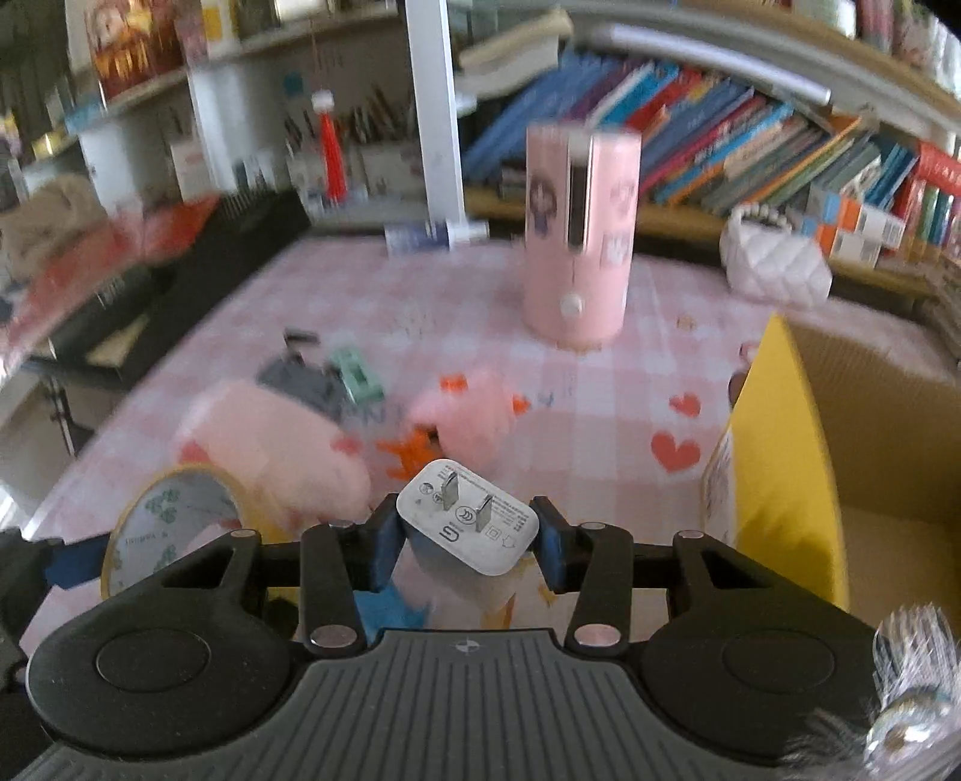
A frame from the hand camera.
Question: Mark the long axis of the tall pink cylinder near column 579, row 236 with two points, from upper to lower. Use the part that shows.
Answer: column 583, row 125 and column 570, row 348

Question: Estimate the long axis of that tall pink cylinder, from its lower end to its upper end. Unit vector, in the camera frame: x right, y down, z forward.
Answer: (-0.04, -0.75, -0.66)

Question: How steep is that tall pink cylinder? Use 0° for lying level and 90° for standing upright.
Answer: 89°

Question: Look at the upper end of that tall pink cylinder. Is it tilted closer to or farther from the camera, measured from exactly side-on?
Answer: closer to the camera

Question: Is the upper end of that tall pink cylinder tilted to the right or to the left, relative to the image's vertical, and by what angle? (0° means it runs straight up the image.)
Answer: to the right by 3°

